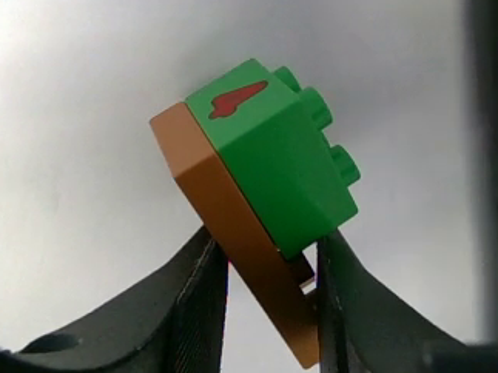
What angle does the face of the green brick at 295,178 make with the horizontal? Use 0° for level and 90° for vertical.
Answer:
6°.
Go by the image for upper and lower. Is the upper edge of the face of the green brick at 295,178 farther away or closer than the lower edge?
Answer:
Closer.
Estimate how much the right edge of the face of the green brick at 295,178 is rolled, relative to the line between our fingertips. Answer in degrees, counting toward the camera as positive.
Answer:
-23
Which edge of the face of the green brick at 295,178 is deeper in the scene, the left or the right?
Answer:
The right edge.
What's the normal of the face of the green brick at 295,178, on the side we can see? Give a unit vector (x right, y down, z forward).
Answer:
[0.30, 0.39, -0.87]
